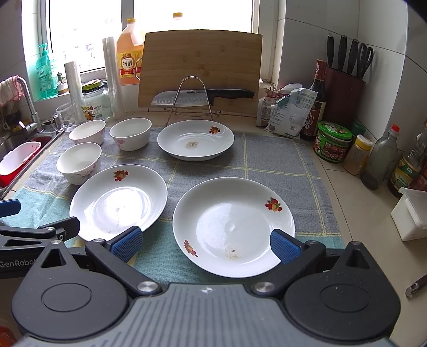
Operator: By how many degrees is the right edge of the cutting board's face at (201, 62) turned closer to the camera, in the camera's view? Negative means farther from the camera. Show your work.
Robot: Normal (right, down, forward): x=-0.09, y=0.28, z=-0.95
Result: 9
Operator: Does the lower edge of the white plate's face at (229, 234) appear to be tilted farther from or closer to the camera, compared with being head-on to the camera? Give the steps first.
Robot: Normal (right, down, forward): x=0.05, y=-0.76, z=-0.65
Result: closer to the camera
